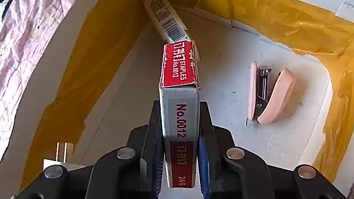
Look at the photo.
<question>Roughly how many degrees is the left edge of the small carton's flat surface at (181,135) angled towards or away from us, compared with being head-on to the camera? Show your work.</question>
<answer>Normal (right, down, forward): [-0.01, 0.59, -0.81]
Result: 0°</answer>
